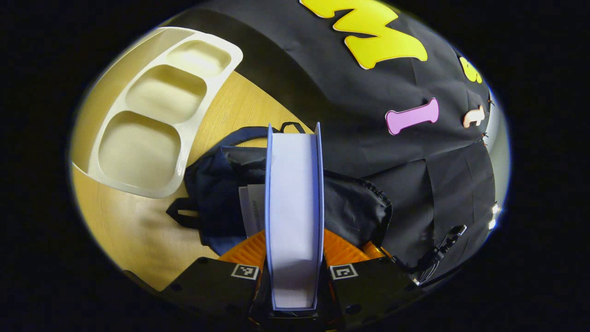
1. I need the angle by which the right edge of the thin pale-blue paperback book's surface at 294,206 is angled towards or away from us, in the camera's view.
2° away from us
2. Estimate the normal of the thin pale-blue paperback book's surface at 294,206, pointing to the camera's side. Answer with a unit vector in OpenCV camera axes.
x=0.03, y=-0.24, z=-0.97
